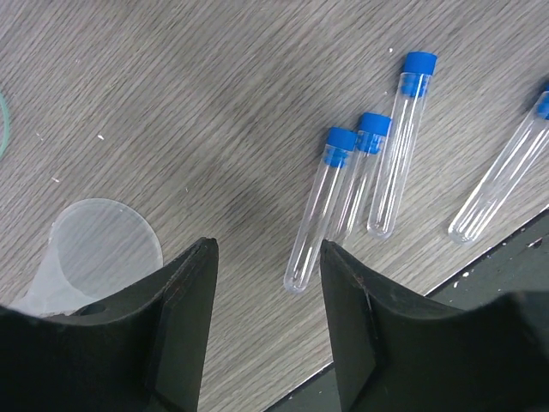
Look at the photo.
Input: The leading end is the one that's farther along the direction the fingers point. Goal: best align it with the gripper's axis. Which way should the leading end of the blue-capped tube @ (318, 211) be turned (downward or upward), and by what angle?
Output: turn it 58° down
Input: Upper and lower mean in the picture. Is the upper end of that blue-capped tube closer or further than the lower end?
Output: closer
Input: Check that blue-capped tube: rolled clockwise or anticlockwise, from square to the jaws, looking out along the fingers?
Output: clockwise
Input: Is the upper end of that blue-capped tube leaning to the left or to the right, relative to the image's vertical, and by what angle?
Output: 18° right
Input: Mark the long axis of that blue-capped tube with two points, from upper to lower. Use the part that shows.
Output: (345, 129) and (292, 292)
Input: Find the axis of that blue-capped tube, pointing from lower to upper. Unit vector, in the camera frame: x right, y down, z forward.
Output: [0.26, -0.92, -0.30]
